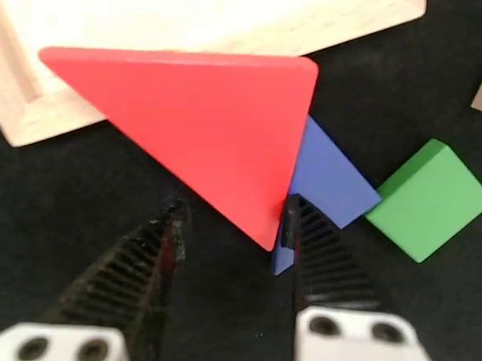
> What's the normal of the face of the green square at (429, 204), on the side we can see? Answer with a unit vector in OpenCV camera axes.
[0.19, 0.44, -0.88]
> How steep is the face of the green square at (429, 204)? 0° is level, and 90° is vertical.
1°
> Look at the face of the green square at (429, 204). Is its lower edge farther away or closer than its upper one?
farther away
